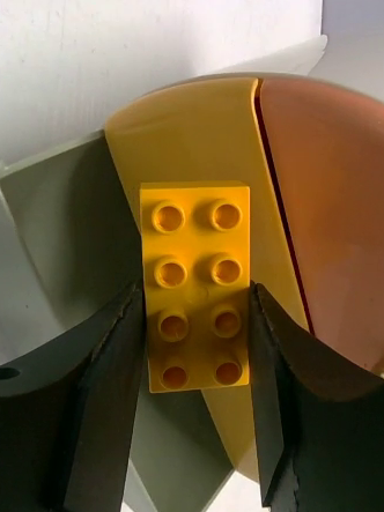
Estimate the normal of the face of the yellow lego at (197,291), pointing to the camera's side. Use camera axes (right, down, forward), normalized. [0.06, 0.20, -0.98]
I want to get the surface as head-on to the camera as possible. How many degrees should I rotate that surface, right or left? turn it 4° left
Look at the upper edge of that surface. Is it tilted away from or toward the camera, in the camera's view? toward
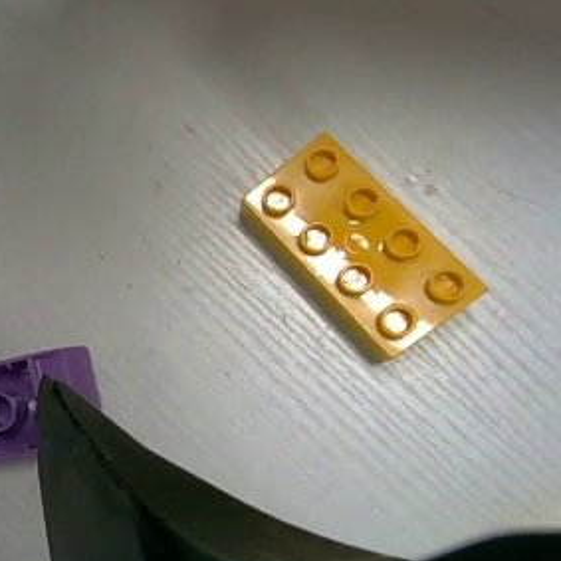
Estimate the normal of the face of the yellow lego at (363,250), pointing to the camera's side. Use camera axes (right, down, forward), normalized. [0.05, -0.17, -0.98]
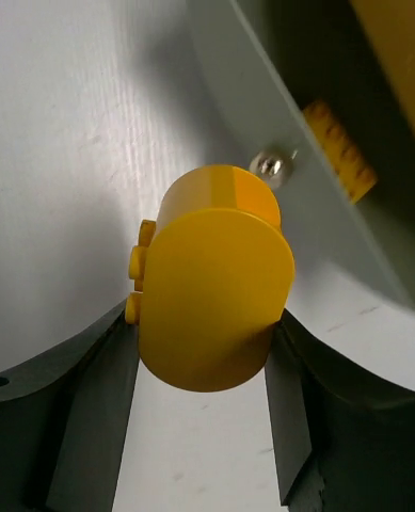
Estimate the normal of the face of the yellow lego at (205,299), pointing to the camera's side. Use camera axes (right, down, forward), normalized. [0.04, 0.48, -0.87]
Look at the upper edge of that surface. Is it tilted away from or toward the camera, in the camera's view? toward
